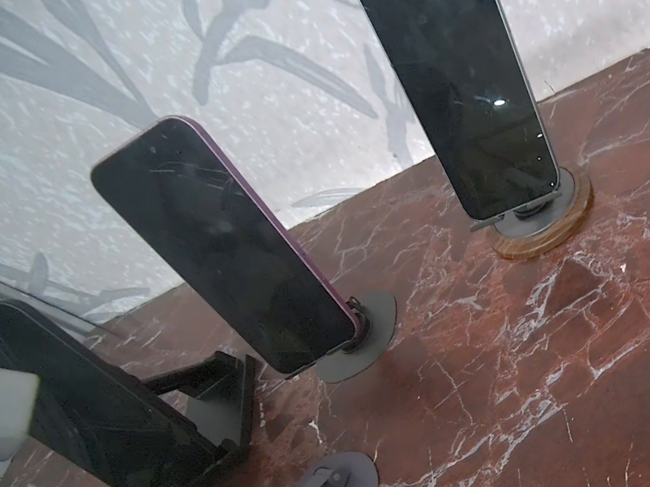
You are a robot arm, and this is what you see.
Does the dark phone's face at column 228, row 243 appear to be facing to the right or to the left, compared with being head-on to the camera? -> To the left
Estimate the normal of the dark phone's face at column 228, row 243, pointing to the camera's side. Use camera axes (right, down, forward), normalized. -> x=-0.35, y=0.25, z=-0.90
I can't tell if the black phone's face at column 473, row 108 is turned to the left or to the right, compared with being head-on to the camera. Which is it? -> To the left
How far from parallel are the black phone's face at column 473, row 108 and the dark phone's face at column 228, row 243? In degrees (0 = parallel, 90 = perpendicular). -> 14°
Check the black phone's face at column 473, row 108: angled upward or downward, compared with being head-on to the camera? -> Downward
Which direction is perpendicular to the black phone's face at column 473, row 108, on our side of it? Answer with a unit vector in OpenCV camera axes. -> x=-0.48, y=0.41, z=-0.77
